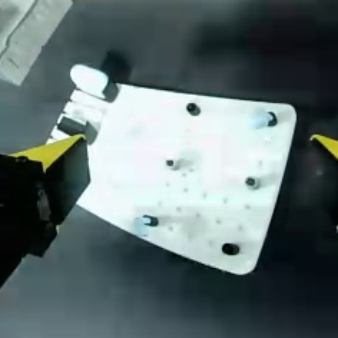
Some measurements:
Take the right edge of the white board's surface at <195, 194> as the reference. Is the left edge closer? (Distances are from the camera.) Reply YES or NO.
NO
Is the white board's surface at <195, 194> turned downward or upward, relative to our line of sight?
upward
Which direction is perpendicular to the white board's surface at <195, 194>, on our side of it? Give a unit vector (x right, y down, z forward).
(-0.46, -0.29, -0.84)
